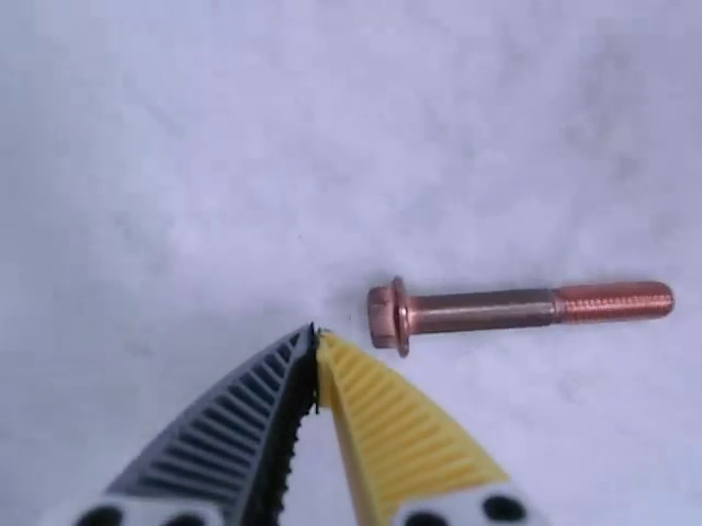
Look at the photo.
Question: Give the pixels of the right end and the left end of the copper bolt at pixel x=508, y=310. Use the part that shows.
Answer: x=674, y=296 and x=368, y=321

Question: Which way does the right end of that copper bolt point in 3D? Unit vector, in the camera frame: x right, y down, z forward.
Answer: (0.99, -0.09, -0.05)

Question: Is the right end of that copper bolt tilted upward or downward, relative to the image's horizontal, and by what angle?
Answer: up by 5 deg

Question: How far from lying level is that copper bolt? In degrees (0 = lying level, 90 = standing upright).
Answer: 3 deg

